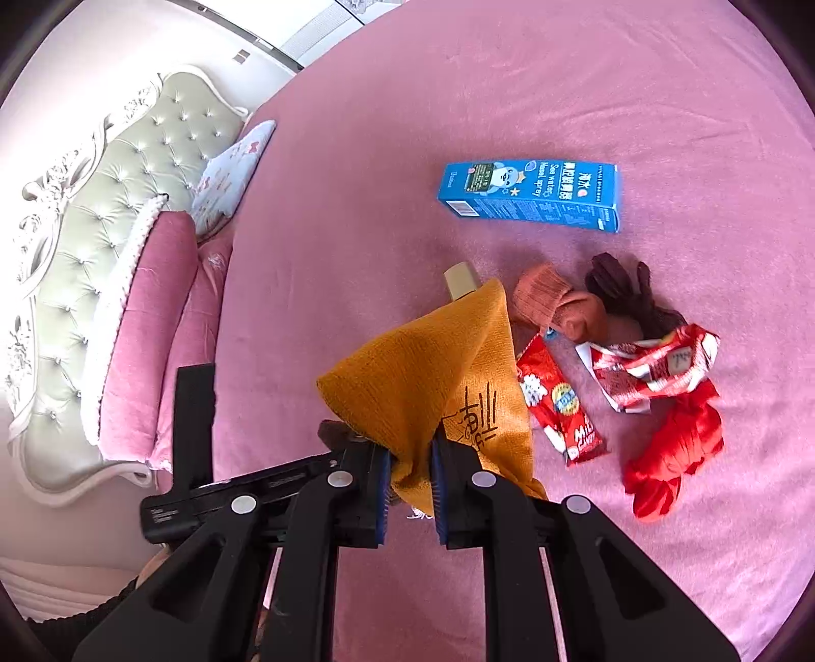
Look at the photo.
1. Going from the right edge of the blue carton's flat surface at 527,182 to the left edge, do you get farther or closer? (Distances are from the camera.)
farther
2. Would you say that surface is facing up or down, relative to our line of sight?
up
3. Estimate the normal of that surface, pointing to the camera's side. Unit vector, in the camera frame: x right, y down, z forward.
x=-0.62, y=-0.15, z=-0.77
